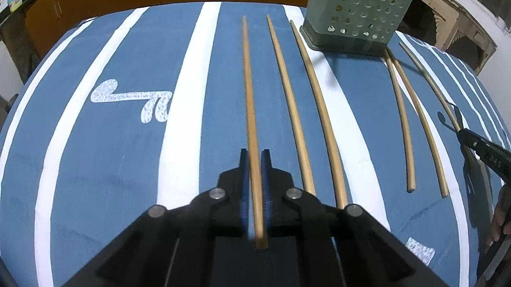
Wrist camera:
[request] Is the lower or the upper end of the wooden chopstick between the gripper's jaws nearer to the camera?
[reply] Lower
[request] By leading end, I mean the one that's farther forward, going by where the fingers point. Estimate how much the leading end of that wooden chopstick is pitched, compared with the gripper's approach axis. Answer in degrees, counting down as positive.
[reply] -36
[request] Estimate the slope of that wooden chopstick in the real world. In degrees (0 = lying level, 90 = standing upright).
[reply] 0 degrees
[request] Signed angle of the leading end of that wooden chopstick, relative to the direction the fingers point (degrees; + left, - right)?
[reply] 5
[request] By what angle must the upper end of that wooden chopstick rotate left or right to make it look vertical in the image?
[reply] Turn it 5 degrees right
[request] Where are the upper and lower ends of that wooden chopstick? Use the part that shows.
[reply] [243, 16] and [262, 248]
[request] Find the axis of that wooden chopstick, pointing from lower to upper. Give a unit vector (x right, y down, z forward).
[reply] [-0.08, -0.88, 0.47]
